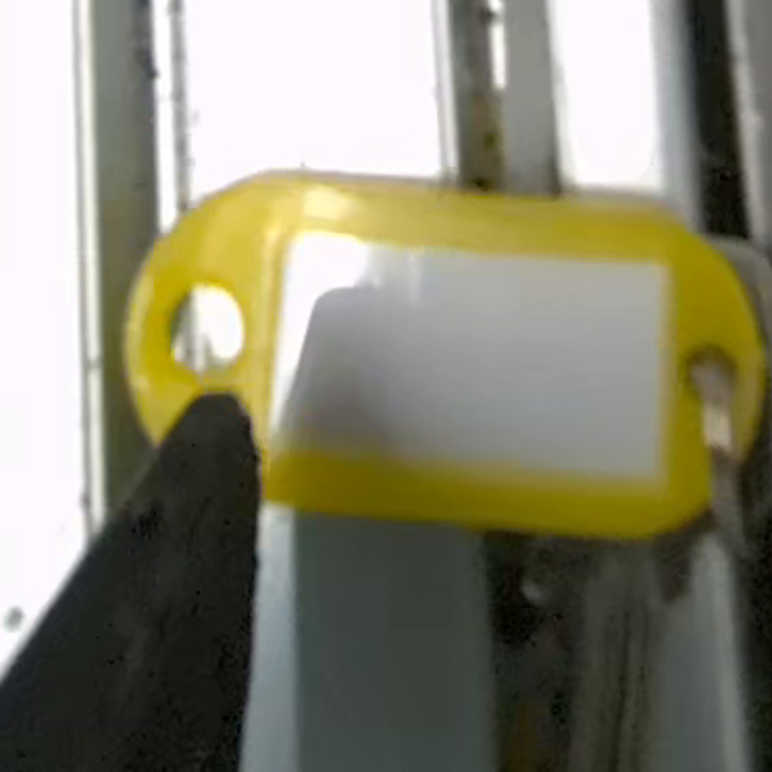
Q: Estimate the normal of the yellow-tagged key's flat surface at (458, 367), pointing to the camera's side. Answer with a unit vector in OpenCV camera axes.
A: (-0.15, 0.26, -0.95)
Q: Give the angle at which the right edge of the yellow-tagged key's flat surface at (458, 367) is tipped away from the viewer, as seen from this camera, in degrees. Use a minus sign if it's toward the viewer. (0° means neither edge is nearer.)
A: -6
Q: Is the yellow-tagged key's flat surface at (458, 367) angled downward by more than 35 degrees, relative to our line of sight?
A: no
